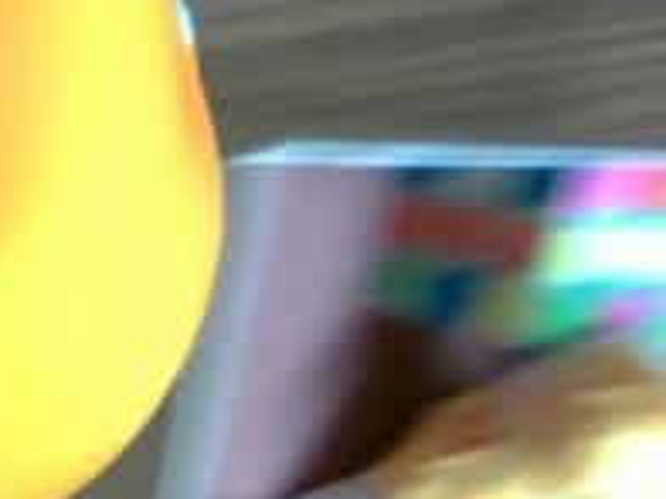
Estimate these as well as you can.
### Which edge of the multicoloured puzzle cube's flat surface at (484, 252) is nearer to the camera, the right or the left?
the right edge

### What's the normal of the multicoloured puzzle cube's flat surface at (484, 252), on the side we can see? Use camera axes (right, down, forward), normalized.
[-0.74, -0.02, -0.67]

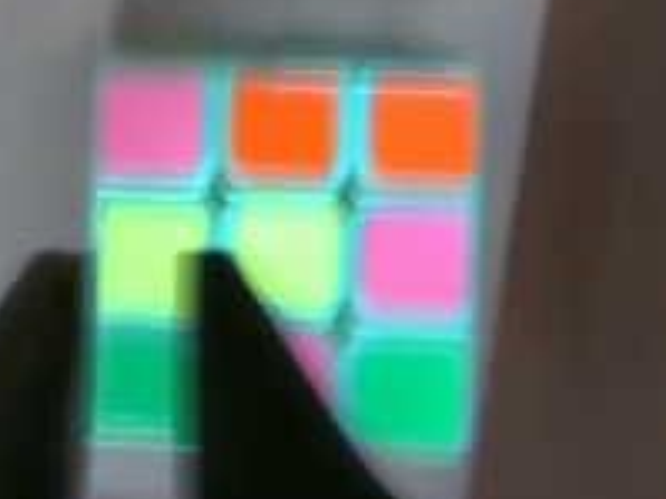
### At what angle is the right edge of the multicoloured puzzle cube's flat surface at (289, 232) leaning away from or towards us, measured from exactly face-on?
away from us by 8°

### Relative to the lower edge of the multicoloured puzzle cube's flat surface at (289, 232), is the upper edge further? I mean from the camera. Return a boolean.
false

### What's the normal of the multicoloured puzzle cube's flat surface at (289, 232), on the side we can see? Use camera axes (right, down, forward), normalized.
[0.16, 0.31, -0.94]

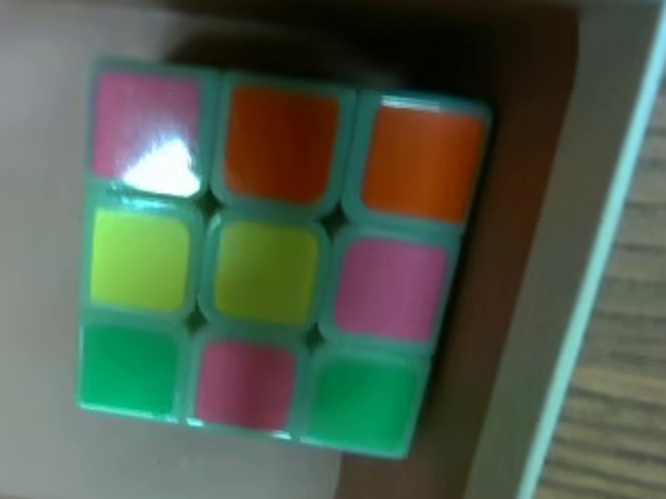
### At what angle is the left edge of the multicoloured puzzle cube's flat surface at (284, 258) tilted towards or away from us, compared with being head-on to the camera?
towards us by 1°

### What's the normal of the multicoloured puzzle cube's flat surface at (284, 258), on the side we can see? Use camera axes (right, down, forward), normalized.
[0.08, 0.21, -0.97]

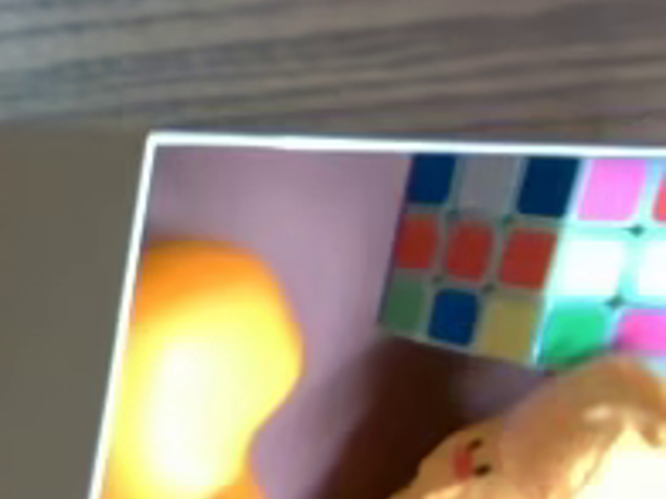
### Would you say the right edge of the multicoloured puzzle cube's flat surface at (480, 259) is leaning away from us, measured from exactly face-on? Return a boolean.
false

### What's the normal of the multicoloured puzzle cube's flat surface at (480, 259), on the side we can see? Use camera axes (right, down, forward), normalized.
[-0.82, -0.09, -0.57]

